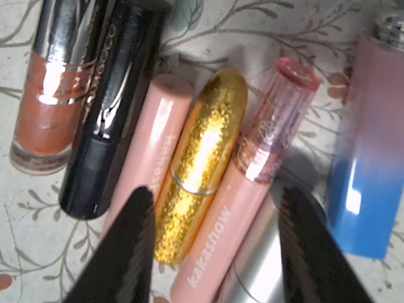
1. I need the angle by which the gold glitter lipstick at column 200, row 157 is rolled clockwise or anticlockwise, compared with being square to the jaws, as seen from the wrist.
20 degrees clockwise
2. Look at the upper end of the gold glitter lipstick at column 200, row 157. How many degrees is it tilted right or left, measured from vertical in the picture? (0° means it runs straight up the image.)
20 degrees right
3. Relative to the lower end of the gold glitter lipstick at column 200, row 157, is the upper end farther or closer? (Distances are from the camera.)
closer
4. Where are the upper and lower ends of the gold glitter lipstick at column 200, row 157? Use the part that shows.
column 232, row 68 and column 162, row 264
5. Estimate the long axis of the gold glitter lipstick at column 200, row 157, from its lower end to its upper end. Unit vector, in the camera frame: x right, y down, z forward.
(0.32, -0.79, -0.52)
